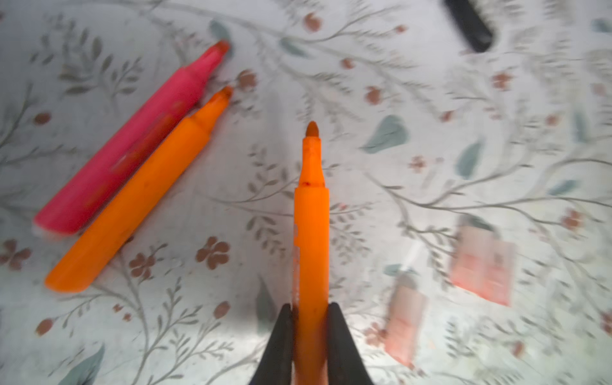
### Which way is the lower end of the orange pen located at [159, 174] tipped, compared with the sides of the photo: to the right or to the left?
Left

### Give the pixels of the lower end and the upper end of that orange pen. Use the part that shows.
[61, 292] and [230, 87]

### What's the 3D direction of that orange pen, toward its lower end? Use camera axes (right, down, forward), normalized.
x=-0.60, y=0.79, z=-0.13

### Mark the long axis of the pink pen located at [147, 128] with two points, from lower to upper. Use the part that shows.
[45, 237] and [227, 42]

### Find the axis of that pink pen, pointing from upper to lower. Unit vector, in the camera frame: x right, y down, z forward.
x=-0.62, y=0.77, z=-0.13

